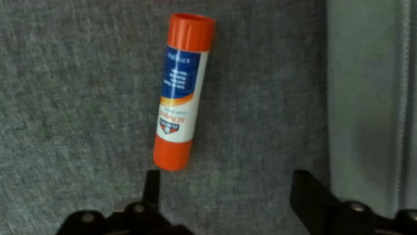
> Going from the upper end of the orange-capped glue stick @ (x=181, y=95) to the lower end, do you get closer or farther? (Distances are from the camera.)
Farther.
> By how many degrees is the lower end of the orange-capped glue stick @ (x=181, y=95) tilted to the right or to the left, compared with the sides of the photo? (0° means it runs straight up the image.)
Left by 10 degrees.
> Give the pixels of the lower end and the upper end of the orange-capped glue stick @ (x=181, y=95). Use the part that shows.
(x=168, y=170) and (x=194, y=14)
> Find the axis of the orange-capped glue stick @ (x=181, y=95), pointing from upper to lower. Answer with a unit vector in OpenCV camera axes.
x=-0.20, y=0.89, z=0.41
